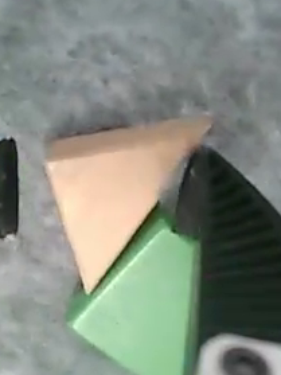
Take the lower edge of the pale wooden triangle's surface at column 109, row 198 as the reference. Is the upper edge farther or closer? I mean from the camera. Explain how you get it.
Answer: Normal (right, down, forward): (0.13, 0.48, -0.87)
Result: Closer.
